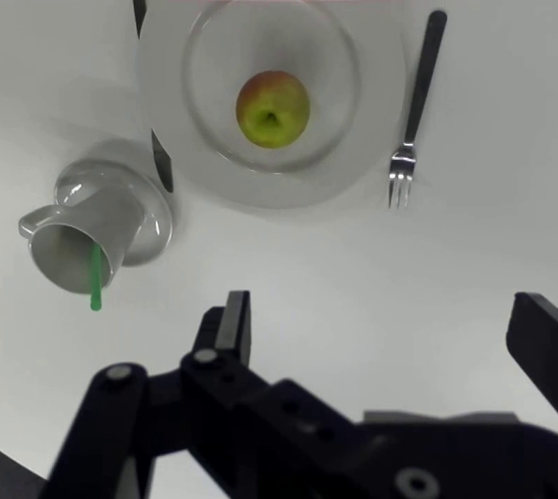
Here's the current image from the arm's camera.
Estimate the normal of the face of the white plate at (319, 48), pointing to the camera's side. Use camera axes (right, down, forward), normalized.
(-0.16, 0.51, -0.85)

